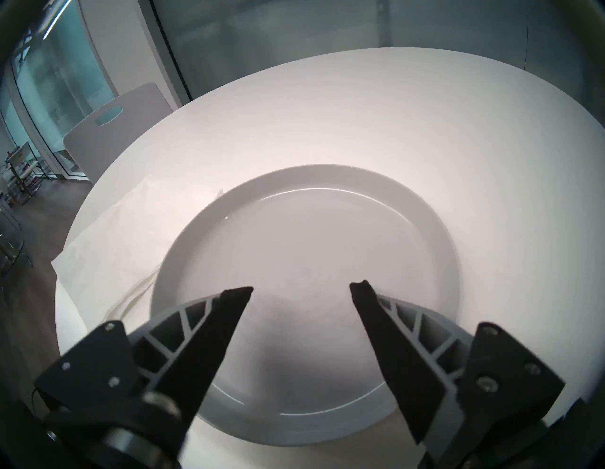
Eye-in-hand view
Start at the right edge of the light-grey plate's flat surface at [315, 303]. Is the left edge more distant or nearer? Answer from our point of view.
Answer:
More distant
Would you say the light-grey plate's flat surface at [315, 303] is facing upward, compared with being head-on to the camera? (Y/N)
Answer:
Y
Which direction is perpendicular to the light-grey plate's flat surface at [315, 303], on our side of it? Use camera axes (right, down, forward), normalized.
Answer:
x=-0.20, y=-0.64, z=-0.74
